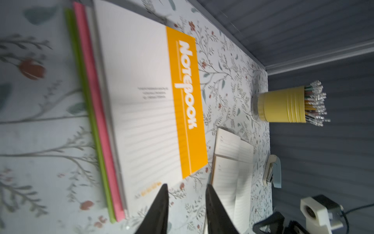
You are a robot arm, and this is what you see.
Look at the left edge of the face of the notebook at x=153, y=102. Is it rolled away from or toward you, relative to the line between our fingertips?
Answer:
toward me
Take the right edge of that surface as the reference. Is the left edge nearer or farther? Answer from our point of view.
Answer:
nearer
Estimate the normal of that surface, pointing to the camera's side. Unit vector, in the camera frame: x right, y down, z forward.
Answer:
x=0.69, y=0.00, z=-0.72
